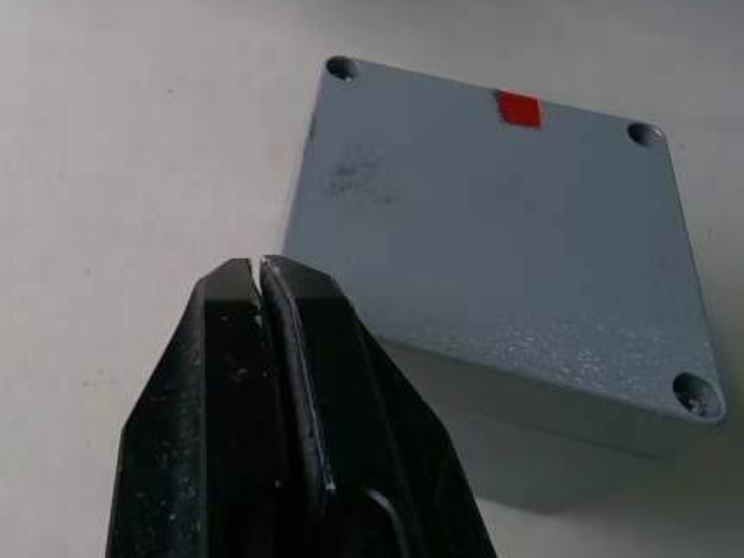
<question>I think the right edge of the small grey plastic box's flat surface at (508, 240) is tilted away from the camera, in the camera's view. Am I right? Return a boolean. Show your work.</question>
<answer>Normal (right, down, forward): (0.25, -0.55, -0.80)
Result: True</answer>
